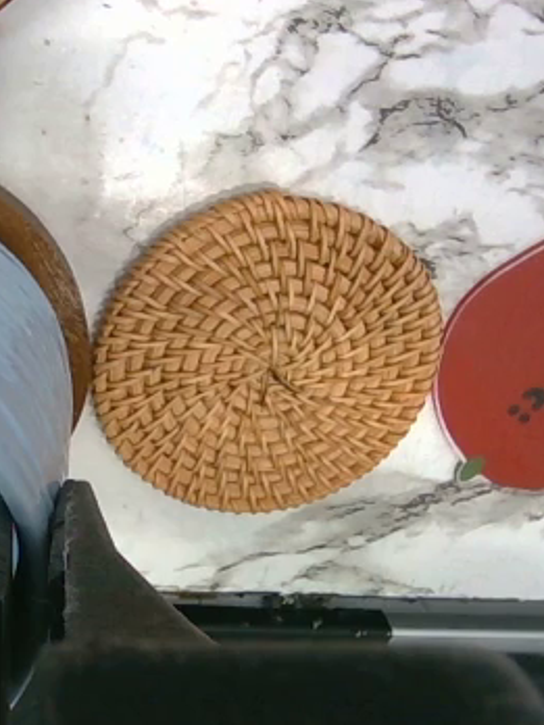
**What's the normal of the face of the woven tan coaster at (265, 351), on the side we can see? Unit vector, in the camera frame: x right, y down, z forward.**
(0.28, 0.45, -0.85)

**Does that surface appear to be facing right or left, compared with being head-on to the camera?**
right

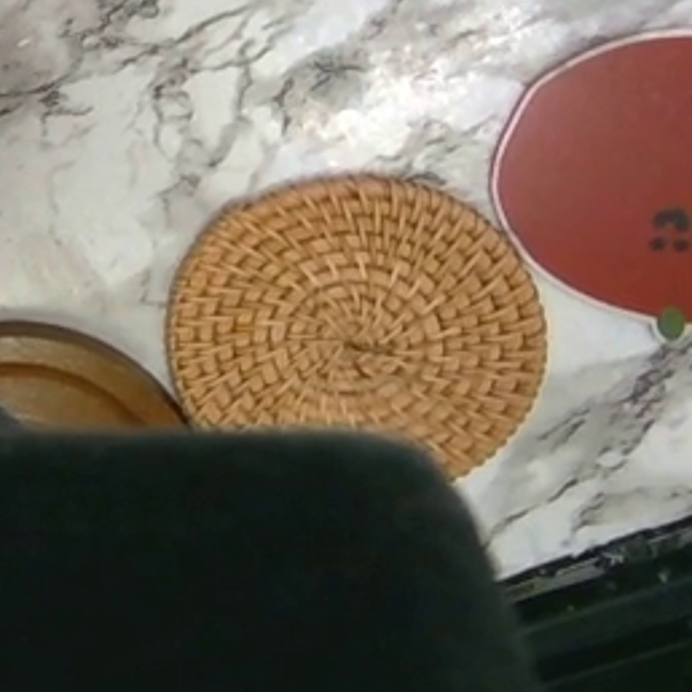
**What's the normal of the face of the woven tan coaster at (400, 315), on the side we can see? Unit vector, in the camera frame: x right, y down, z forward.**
(0.20, 0.38, -0.90)

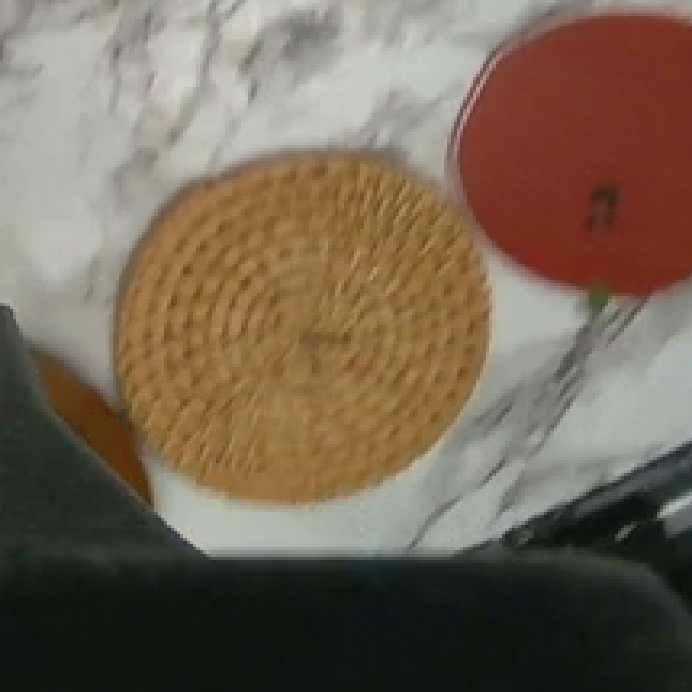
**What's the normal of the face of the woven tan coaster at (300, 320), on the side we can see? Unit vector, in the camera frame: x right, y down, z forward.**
(0.34, 0.37, -0.86)

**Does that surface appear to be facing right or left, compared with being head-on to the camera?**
right

